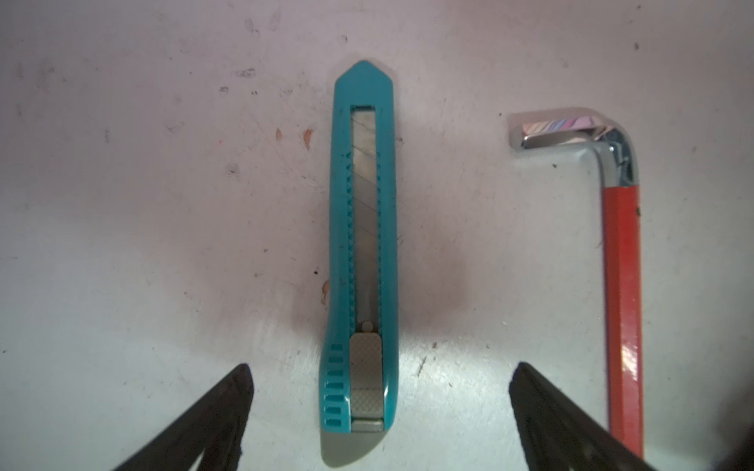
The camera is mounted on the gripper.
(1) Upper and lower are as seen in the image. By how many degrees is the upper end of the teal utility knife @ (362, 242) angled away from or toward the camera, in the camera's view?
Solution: 6 degrees toward.
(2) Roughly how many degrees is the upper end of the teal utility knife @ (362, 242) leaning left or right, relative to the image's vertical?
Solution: 2 degrees right.
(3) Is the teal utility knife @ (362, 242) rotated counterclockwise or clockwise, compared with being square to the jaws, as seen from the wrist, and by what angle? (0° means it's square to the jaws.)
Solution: 2 degrees clockwise.
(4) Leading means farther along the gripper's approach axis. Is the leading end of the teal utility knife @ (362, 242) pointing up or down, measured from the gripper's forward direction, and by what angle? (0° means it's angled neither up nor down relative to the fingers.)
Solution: 66 degrees up.
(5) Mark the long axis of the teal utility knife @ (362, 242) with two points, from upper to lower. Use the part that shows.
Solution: (367, 61) and (357, 432)
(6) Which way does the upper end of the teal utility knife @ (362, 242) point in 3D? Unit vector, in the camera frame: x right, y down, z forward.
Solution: x=0.03, y=-1.00, z=-0.05
